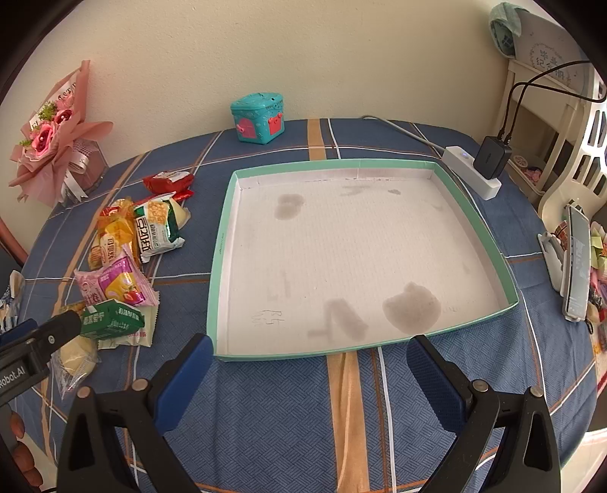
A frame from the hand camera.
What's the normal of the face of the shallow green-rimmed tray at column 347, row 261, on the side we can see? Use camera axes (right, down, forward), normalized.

(-0.06, -0.61, -0.79)

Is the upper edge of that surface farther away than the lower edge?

yes

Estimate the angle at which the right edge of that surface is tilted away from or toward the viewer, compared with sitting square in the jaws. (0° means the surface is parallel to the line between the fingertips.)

3° toward the viewer

